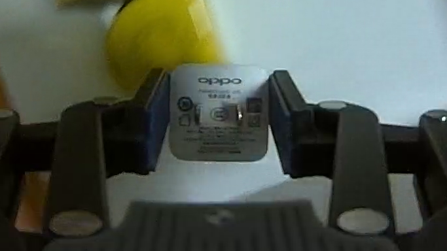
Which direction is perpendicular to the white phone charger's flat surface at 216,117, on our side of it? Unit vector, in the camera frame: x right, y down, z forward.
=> x=-0.02, y=0.42, z=-0.91
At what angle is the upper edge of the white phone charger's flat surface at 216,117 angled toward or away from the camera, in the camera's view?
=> toward the camera by 24°
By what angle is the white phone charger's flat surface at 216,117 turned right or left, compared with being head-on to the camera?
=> left by 2°
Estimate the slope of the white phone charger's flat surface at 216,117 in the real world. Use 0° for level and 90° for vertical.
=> 12°
